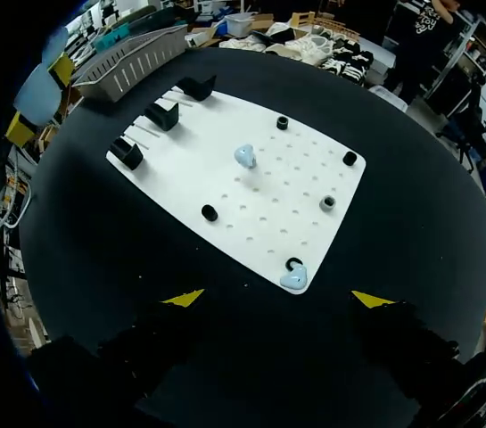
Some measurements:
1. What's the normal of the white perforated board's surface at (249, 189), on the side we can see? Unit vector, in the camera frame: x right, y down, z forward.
x=-0.10, y=-0.31, z=-0.95
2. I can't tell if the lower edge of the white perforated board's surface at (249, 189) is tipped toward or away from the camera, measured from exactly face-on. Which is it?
toward
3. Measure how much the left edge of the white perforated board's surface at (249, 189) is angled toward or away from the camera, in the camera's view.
4° away
